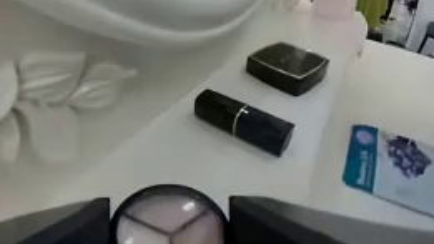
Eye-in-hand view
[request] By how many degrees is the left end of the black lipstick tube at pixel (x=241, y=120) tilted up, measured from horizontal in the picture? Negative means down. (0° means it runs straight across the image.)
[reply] 26
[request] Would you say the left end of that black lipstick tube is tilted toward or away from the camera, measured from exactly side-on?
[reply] Away from the camera.
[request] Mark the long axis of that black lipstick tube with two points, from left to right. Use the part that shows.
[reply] (x=196, y=98) and (x=288, y=142)
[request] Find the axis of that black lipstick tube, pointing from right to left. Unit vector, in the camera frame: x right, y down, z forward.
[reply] (-0.84, -0.43, 0.33)
